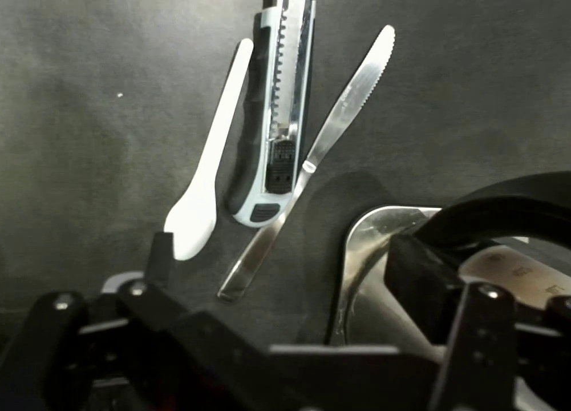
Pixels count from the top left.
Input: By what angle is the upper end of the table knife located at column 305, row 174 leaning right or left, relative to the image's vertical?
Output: Right by 32°.
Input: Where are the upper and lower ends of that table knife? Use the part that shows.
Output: column 396, row 29 and column 226, row 302
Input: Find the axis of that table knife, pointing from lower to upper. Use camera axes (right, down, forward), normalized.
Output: x=0.52, y=-0.85, z=-0.06
